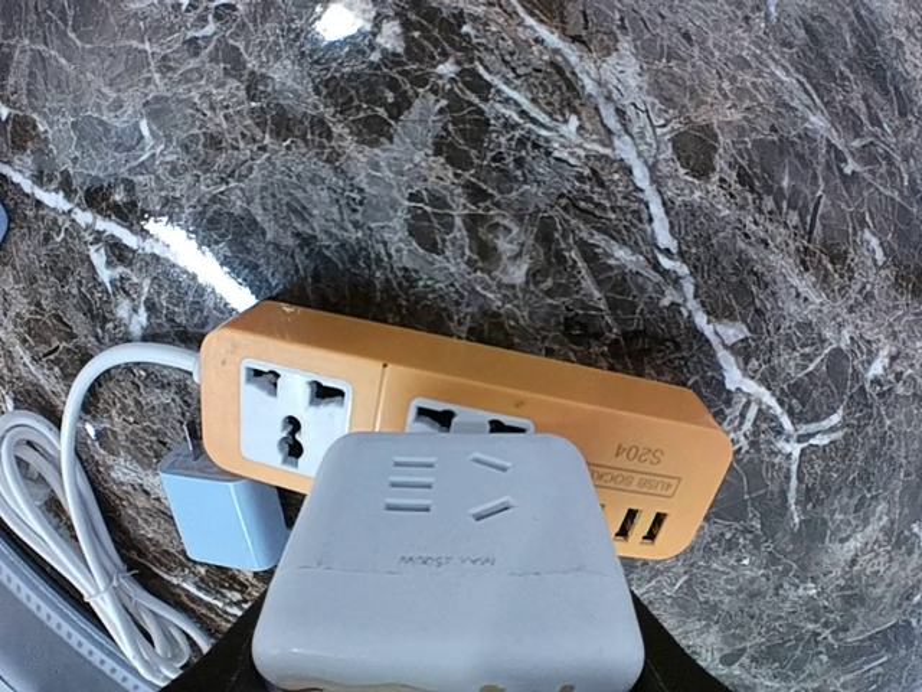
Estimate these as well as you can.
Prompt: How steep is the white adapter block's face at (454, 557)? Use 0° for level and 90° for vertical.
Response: 85°.

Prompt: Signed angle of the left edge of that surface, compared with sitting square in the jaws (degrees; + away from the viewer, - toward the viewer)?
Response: -2

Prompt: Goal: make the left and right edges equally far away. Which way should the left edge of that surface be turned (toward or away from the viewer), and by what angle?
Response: Turn it 3° away from the viewer.

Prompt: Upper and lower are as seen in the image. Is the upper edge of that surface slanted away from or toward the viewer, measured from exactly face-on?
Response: Away.

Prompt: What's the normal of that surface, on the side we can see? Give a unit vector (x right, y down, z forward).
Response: [0.04, -0.91, -0.42]

